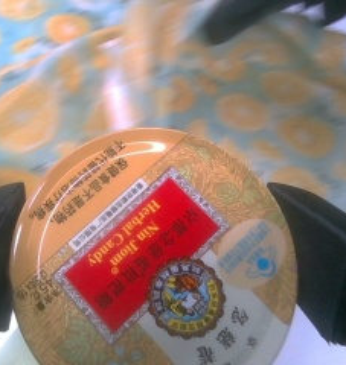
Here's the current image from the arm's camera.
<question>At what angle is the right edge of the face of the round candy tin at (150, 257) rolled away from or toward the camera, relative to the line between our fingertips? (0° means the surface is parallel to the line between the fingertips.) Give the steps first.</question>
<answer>Normal (right, down, forward): x=0.20, y=-0.18, z=-0.96
Line between the fingertips: x=0.98, y=0.00, z=0.18
Result: Away from the camera by 1 degree</answer>
